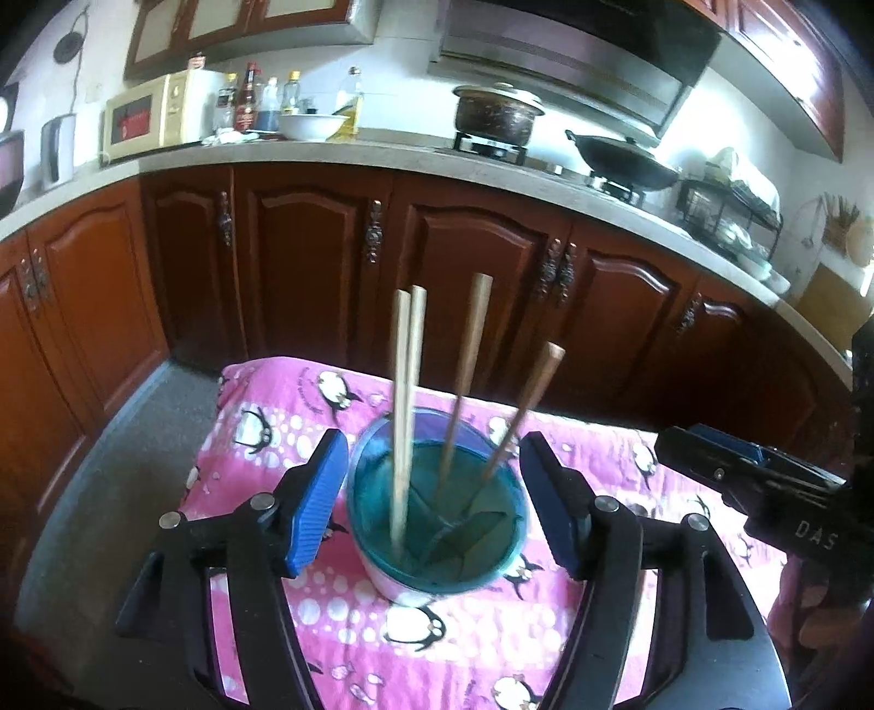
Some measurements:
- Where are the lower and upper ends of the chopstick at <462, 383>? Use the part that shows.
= <438, 492> and <485, 274>
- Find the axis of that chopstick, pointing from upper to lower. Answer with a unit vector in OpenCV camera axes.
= x=-0.18, y=0.96, z=0.23
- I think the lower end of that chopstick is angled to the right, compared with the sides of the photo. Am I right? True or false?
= False
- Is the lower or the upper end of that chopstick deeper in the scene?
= The lower end
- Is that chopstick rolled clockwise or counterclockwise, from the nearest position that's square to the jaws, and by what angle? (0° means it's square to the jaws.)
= 10° clockwise
